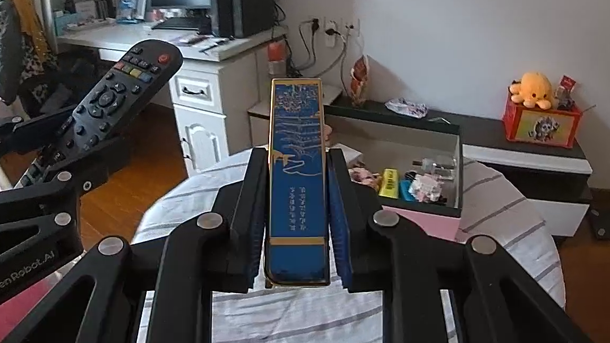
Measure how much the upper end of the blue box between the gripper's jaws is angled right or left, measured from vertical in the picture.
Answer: 0°
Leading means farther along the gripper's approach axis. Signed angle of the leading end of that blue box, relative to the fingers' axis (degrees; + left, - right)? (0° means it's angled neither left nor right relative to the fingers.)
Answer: -1
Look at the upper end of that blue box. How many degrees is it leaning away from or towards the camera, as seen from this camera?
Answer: 28° away
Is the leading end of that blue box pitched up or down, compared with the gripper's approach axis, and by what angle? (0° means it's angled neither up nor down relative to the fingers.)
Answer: 31° up
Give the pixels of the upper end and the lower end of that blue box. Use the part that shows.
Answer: x=297, y=78 and x=296, y=286
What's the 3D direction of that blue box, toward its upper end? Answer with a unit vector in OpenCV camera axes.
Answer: [-0.01, -0.89, 0.46]
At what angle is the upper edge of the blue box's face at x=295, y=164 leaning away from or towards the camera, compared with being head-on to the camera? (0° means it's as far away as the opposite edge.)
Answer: 29° away
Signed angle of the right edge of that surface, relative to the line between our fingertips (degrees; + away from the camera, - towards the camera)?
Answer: -1
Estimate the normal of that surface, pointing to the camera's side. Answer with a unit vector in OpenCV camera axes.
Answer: [0.01, -0.47, -0.88]
